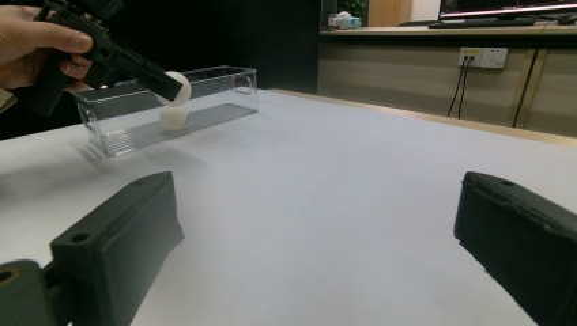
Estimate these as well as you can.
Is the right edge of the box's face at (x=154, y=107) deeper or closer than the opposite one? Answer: deeper
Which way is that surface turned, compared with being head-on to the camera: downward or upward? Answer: downward
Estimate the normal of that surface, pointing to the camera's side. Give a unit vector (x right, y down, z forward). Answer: x=0.73, y=0.35, z=-0.59
